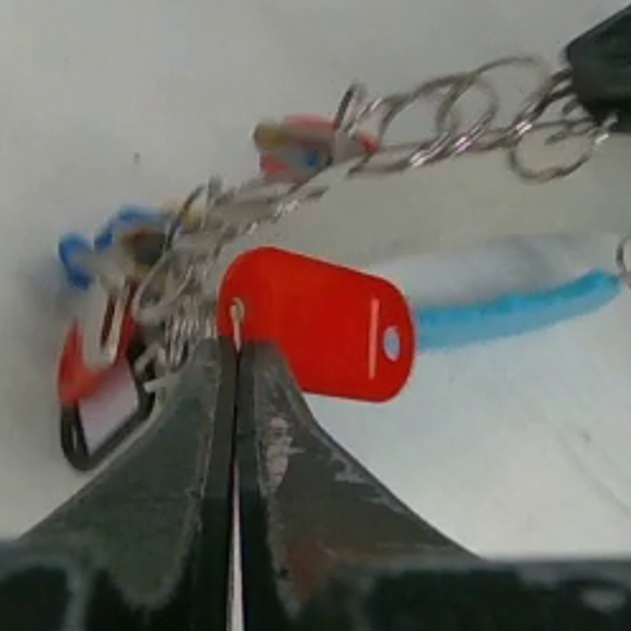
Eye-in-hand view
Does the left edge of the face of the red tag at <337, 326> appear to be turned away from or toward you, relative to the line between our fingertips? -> Toward
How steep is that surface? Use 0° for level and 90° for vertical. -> 27°
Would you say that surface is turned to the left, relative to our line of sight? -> No
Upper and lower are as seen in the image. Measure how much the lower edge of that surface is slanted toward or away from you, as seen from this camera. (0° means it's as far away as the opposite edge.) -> 8° toward
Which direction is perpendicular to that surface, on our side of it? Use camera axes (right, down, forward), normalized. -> (0.70, -0.10, -0.71)
